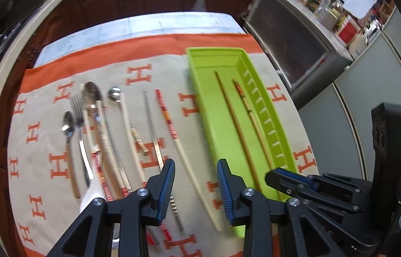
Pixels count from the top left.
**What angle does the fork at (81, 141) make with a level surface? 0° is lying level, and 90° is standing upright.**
1 degree

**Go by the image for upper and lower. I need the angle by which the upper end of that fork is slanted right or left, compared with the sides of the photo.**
9 degrees left

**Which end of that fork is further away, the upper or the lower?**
Upper

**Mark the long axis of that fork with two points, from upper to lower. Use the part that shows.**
(77, 94) and (92, 186)

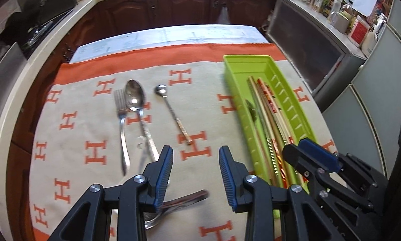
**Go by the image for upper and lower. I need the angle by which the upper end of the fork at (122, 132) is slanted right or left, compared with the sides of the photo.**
4 degrees left

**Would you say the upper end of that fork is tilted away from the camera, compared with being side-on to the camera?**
Yes

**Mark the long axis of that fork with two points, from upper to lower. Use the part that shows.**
(121, 89) and (127, 175)

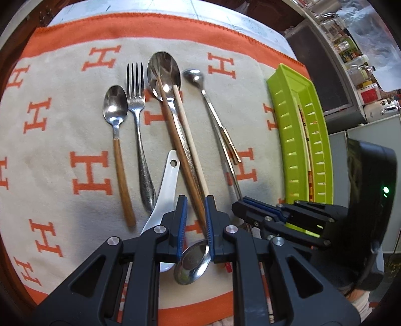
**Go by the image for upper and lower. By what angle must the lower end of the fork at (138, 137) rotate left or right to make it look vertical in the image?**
Turn it 7 degrees left

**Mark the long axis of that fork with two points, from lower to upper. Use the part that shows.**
(152, 211) and (133, 63)

